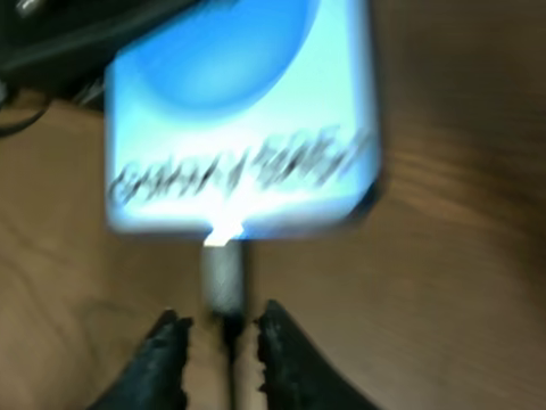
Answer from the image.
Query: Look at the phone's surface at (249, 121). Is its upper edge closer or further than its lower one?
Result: further
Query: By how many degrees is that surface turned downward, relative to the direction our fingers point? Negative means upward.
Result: -30
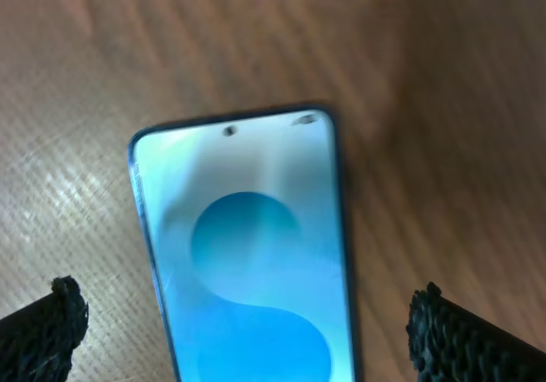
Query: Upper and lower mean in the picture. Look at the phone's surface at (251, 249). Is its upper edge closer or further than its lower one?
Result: closer
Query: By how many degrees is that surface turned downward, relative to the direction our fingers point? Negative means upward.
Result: -16
